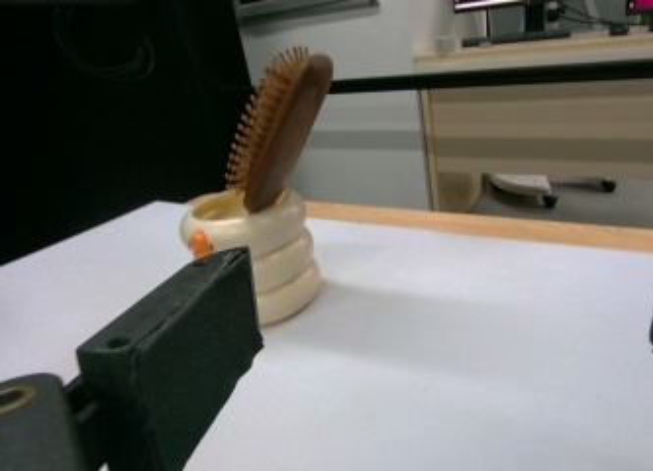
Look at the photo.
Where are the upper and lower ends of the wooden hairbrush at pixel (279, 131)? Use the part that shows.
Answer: (316, 50) and (244, 210)
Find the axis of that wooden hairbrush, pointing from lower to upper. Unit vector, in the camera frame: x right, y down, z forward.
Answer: (0.42, -0.78, -0.46)
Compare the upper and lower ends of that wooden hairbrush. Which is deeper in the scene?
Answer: the lower end
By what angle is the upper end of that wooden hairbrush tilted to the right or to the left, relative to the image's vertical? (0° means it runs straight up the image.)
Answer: 24 deg to the right
